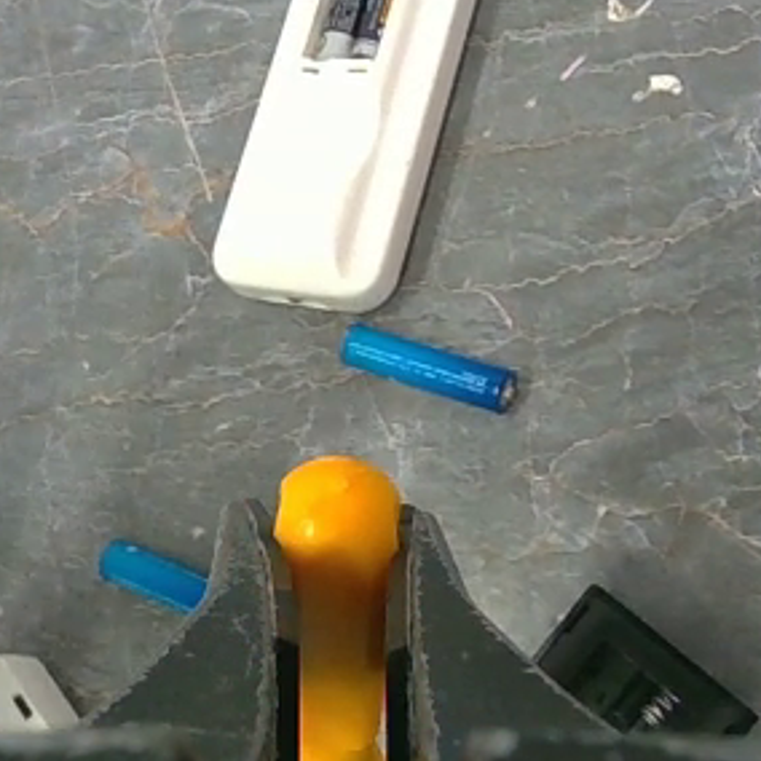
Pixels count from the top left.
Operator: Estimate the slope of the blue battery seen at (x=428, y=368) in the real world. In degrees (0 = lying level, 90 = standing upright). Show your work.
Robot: Ends: left (x=343, y=341); right (x=514, y=395)
Axis, right to left (right, down, forward): [-0.85, -0.28, 0.45]
Up: [-0.38, -0.29, -0.88]
Result: 1 deg
